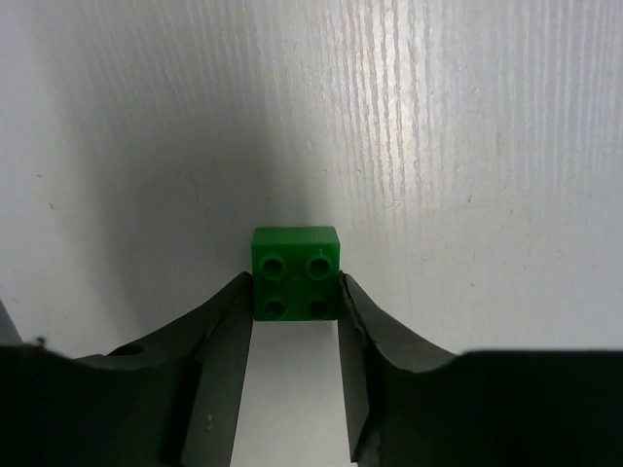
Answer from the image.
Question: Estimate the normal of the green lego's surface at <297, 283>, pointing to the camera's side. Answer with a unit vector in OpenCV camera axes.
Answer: x=0.02, y=0.29, z=-0.96

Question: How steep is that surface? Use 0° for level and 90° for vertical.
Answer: 3°

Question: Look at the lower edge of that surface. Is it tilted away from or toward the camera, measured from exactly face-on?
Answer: away

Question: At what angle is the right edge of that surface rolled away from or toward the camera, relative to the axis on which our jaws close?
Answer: away by 1°

